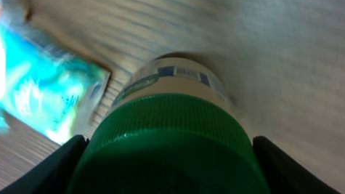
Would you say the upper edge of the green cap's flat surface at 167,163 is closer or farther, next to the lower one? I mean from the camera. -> closer
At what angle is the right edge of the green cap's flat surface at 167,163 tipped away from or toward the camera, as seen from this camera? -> toward by 4 degrees
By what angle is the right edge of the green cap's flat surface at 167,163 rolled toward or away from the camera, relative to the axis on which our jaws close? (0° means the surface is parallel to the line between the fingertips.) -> toward by 1 degree
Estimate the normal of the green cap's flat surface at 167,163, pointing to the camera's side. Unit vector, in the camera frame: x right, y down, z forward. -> x=-0.04, y=0.30, z=-0.95
